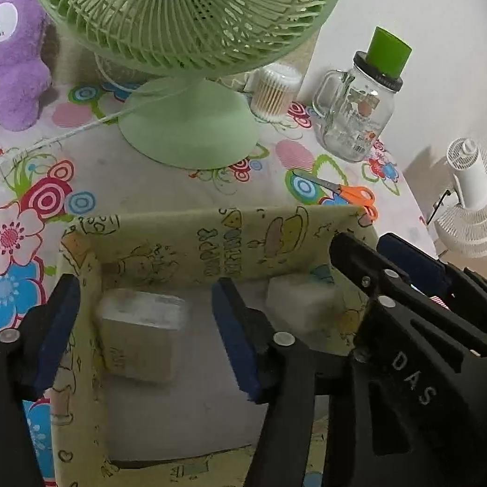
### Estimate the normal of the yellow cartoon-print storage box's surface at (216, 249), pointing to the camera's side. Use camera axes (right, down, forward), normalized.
x=0.28, y=0.80, z=-0.52

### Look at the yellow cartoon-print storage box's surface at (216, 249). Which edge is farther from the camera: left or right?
the right edge

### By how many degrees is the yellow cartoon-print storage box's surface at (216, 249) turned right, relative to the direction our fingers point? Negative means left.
4

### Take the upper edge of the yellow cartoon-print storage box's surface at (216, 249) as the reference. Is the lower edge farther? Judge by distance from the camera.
yes

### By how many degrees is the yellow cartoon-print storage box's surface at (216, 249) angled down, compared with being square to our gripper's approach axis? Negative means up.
31

